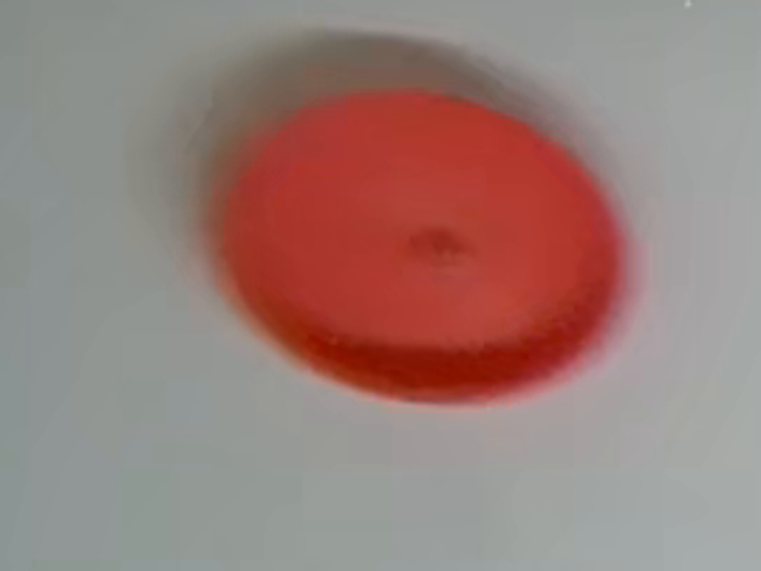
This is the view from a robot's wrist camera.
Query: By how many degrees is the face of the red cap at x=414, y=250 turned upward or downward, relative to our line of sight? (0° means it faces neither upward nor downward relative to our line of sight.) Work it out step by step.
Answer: Normal (right, down, forward): (-0.12, 0.02, -0.99)
Result: 0°
